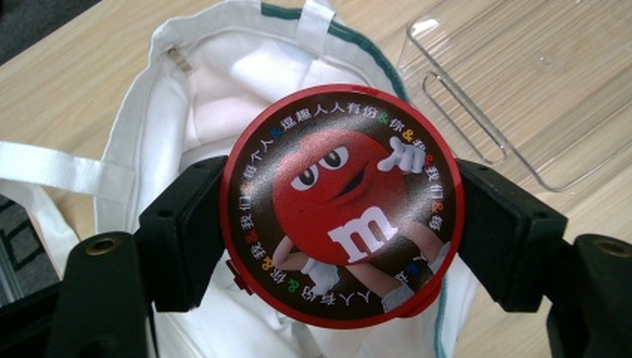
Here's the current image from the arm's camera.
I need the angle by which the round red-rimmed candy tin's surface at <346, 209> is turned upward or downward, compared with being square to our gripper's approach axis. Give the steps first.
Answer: Normal (right, down, forward): x=-0.01, y=-0.08, z=-1.00
Fingers: x=0.00, y=-0.30, z=0.95
Result: 22° up
